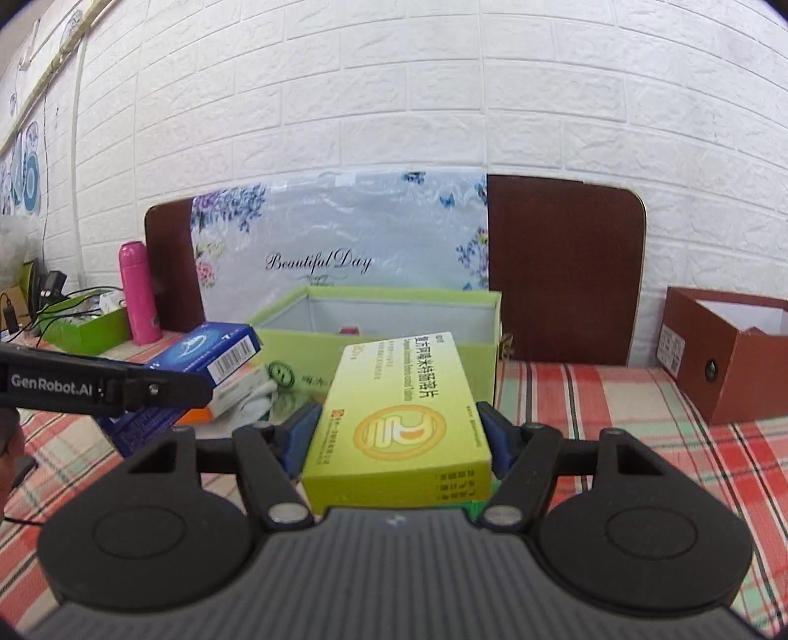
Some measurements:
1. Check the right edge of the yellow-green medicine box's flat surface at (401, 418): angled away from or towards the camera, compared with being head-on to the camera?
towards
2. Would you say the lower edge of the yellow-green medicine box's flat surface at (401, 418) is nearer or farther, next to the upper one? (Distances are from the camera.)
nearer
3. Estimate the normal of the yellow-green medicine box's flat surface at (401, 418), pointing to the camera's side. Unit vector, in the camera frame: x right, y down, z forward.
x=-0.16, y=-0.90, z=-0.41
